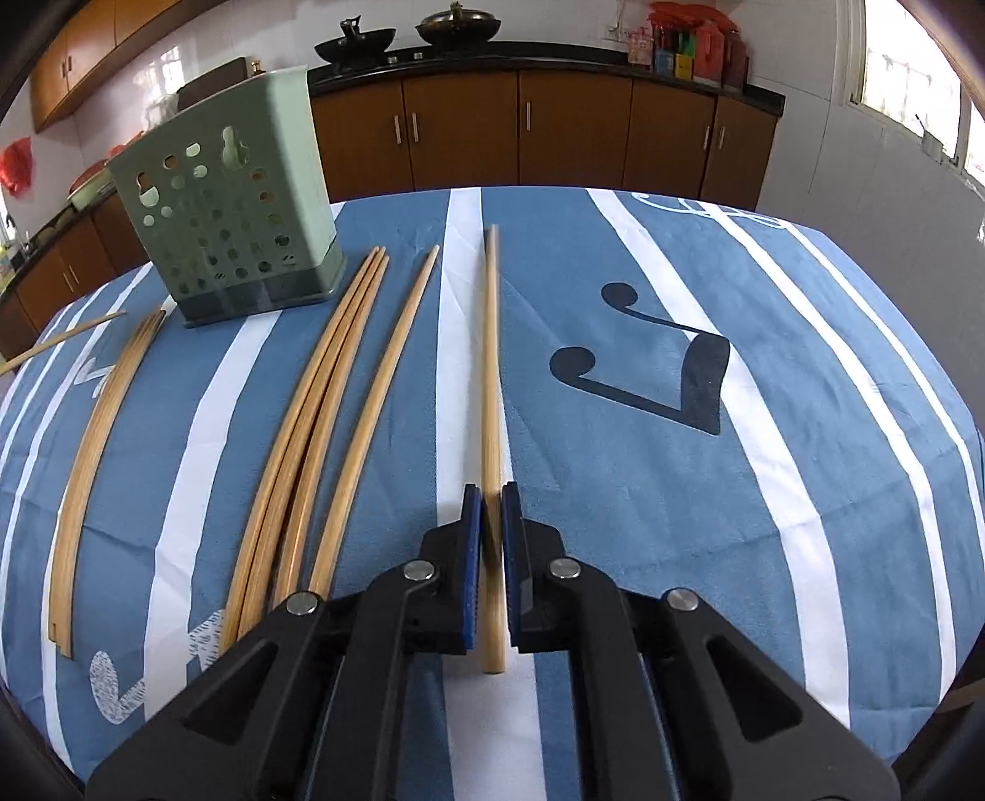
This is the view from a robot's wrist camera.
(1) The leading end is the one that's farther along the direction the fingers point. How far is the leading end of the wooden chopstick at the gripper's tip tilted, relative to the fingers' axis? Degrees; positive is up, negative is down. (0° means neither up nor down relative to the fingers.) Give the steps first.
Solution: Ends: upper [491, 225]; lower [492, 673]
Axis, lower to upper (right, down, forward): x=0.00, y=-0.79, z=0.62
Fingers: x=0.00, y=-0.26, z=0.97
Result: 37
